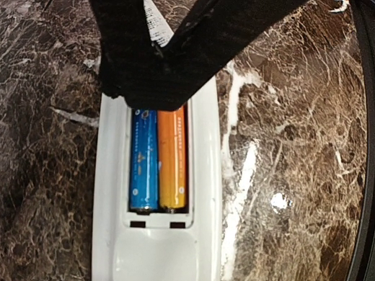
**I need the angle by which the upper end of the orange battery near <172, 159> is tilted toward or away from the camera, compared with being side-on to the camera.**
away by 13 degrees

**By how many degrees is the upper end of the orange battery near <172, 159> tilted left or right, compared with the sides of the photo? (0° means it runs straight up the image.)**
left by 2 degrees

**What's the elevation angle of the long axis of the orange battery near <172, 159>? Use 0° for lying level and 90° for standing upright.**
2 degrees

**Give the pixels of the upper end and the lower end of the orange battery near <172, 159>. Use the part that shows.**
<169, 108> and <173, 211>

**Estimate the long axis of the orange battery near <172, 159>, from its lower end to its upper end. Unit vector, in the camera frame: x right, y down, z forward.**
[-0.05, -0.96, 0.29]

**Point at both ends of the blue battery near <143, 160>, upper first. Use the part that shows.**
<143, 109> and <144, 210>

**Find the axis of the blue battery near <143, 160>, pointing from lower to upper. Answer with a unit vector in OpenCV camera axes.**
[-0.05, -0.95, 0.32]

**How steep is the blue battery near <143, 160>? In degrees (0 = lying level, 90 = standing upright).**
0 degrees

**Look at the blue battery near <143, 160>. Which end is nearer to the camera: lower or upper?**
lower

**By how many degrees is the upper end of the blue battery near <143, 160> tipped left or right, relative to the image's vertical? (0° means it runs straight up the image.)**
0 degrees

